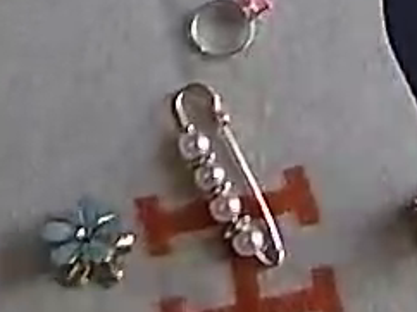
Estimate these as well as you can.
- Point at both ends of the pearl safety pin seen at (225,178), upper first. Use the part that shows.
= (181,86) and (269,270)
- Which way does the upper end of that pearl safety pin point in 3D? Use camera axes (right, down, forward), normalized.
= [-0.42, -0.89, 0.18]
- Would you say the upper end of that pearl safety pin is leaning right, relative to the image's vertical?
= No
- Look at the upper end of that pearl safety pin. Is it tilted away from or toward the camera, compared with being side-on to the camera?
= Away
